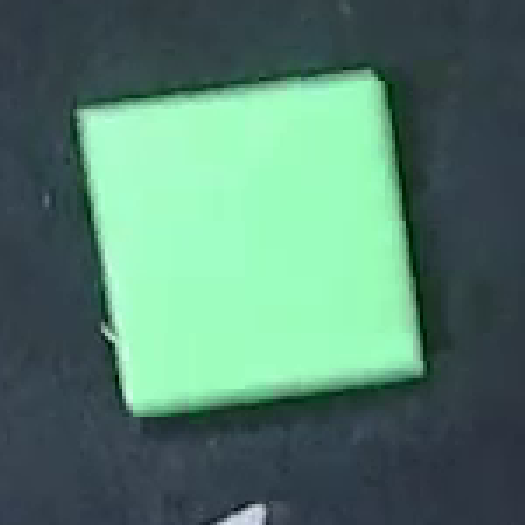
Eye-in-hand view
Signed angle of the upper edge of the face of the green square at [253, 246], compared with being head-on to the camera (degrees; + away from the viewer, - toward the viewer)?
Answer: -3
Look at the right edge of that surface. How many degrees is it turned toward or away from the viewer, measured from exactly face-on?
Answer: 0 degrees
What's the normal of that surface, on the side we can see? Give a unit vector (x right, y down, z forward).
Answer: (0.00, 0.07, -1.00)
